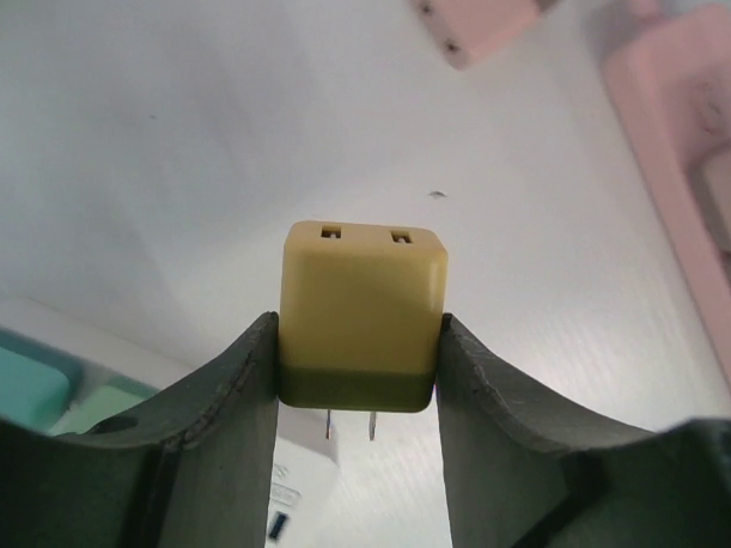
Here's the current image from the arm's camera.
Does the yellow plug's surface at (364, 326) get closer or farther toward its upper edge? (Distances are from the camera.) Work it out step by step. Normal (right, down, forward): (0.01, 0.27, -0.96)
Result: closer
